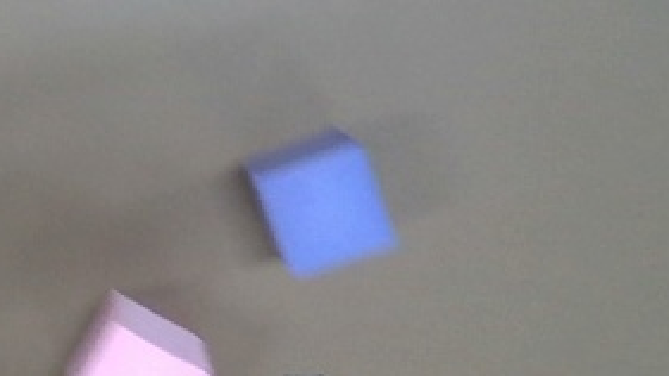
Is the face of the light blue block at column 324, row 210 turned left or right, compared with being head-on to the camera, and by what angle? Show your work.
Normal (right, down, forward): x=0.19, y=0.19, z=-0.96
Result: 10° right
